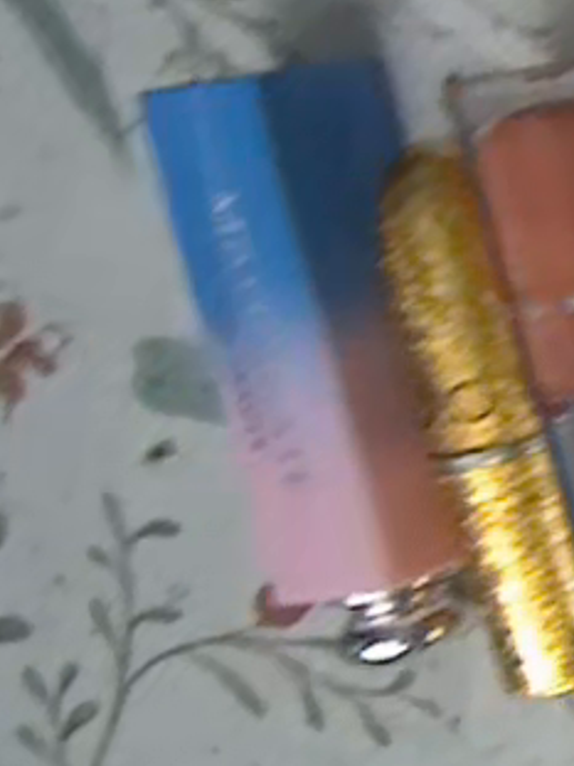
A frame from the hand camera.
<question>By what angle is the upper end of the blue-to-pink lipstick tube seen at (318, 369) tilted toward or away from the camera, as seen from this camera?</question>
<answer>Toward by 5°.</answer>
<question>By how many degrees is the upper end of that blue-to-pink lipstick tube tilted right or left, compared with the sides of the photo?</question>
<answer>Left by 13°.</answer>
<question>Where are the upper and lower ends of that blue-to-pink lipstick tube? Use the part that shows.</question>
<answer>(251, 69) and (383, 662)</answer>
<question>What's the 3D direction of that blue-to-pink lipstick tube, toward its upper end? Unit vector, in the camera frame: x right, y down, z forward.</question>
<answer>[-0.20, -0.98, -0.09]</answer>
